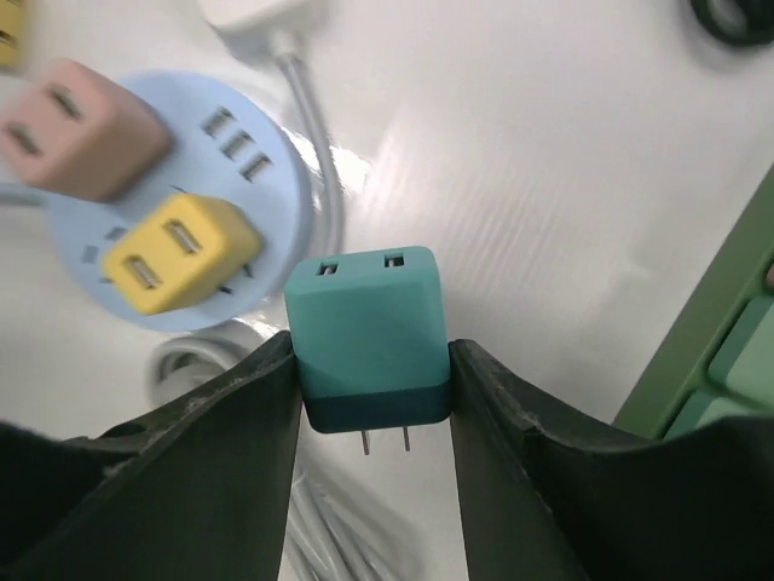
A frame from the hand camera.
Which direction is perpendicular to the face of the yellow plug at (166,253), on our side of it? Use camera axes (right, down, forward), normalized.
x=-0.01, y=0.12, z=-0.99

